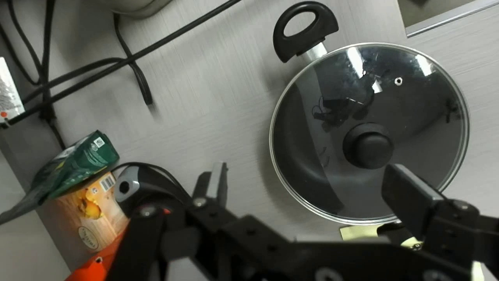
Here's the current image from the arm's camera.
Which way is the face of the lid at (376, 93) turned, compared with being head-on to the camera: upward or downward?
downward

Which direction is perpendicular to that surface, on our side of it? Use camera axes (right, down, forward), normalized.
[-0.32, 0.30, -0.90]

